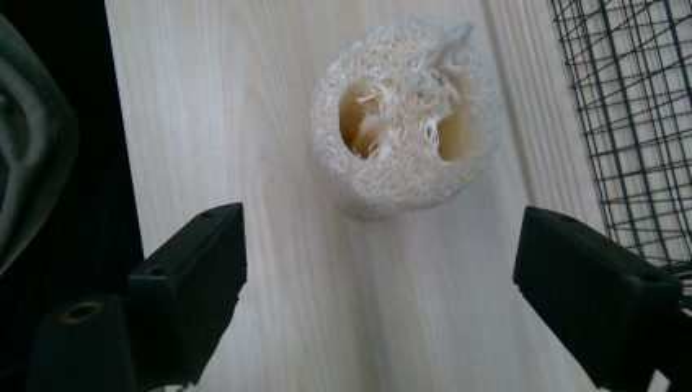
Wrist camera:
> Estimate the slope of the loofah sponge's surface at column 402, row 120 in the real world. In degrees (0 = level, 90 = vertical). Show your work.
Normal (right, down, forward): [-0.03, 0.12, -0.99]
Up: [0.03, -0.08, -1.00]
Result: 12 degrees.
